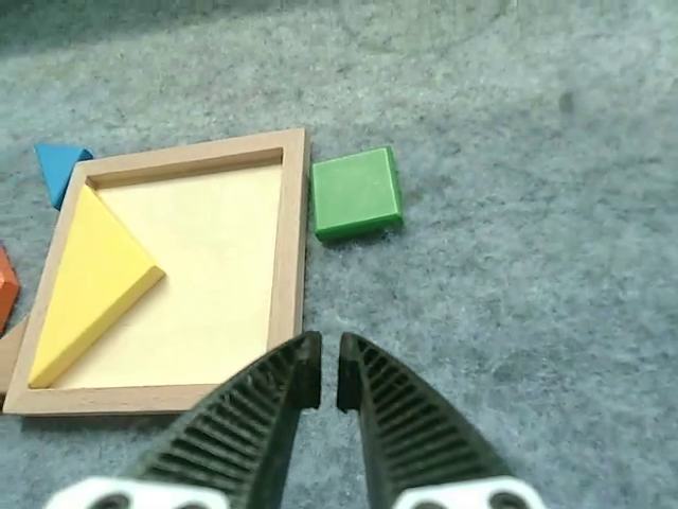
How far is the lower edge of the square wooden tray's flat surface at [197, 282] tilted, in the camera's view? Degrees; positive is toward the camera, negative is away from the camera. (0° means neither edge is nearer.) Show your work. Normal (right, down, forward): x=-0.25, y=-0.42, z=-0.88
Result: 25
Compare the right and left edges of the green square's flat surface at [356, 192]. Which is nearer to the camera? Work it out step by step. Normal (right, down, forward): x=-0.27, y=-0.41, z=-0.87
Result: right
